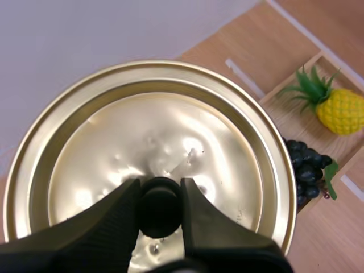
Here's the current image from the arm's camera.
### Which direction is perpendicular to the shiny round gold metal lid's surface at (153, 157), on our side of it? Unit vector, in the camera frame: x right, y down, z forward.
[0.05, -0.12, -0.99]

